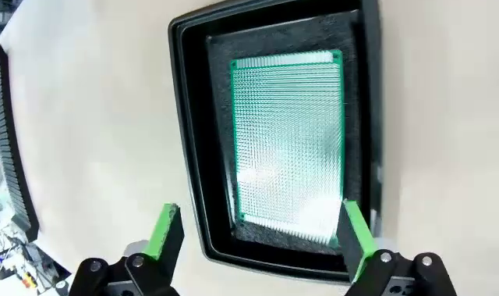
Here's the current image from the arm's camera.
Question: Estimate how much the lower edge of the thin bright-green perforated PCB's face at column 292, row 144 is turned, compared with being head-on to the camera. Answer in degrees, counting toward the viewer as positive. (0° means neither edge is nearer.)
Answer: -14

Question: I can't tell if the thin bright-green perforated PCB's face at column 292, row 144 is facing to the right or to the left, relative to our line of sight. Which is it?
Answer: To the left

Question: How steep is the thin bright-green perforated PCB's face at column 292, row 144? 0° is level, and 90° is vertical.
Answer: 1 deg

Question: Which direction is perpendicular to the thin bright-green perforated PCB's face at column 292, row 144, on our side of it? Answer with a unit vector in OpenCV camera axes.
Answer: (-0.46, 0.24, -0.85)

